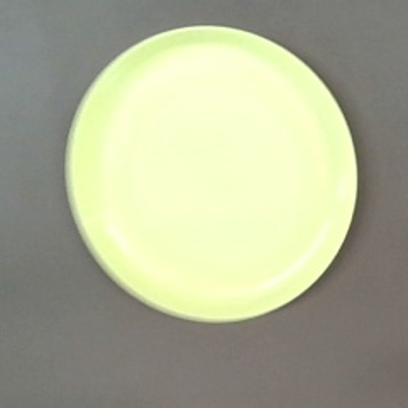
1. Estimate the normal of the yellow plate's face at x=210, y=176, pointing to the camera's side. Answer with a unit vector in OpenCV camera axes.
(-0.15, 0.14, -0.98)
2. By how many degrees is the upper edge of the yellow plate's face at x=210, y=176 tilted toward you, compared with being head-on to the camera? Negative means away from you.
6
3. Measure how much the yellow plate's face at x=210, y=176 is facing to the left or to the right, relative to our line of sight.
8 deg to the left
